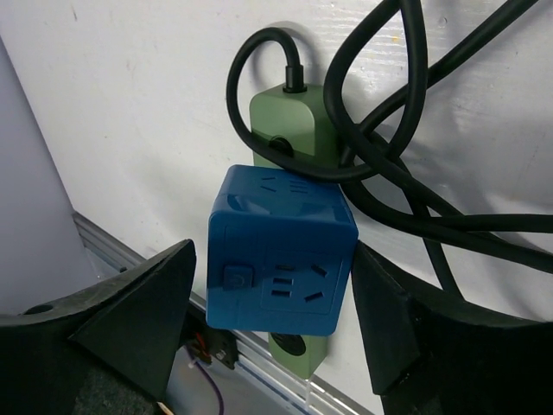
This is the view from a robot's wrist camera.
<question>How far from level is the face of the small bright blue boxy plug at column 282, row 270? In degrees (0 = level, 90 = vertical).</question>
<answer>39°</answer>
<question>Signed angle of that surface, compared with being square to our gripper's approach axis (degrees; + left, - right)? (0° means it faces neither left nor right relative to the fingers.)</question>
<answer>-2</answer>
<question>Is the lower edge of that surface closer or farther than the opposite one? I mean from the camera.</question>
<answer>Farther</answer>
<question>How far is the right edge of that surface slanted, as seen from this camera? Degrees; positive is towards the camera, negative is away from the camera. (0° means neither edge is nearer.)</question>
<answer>-1</answer>
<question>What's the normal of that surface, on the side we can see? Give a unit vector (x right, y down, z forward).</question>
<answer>[0.00, 0.40, -0.92]</answer>
